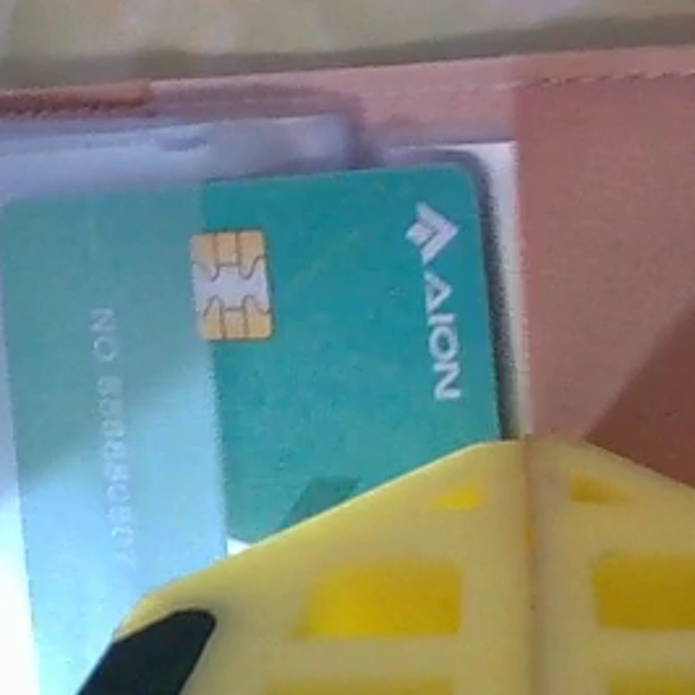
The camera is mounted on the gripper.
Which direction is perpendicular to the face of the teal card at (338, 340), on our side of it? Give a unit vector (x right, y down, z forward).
[-0.38, 0.24, -0.89]
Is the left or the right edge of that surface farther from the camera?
left
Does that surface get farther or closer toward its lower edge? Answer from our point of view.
farther
